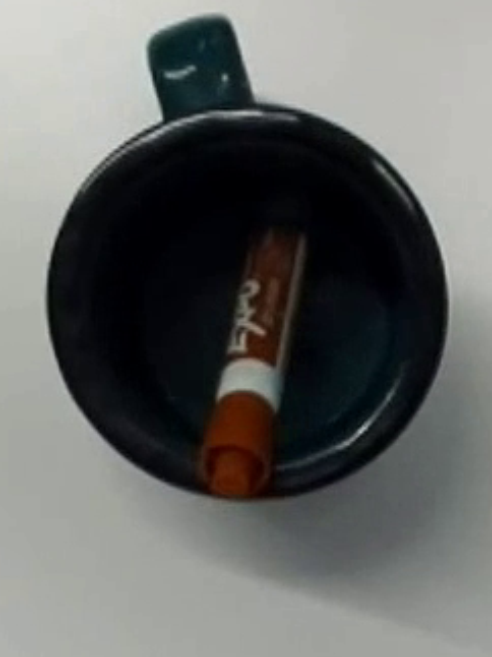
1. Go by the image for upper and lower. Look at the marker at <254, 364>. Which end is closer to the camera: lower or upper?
the lower end
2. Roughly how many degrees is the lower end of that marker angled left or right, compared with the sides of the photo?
10 deg left
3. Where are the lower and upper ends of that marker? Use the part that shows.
<230, 499> and <279, 226>
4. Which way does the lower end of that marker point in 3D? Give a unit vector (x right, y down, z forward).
[-0.13, 0.63, -0.76]
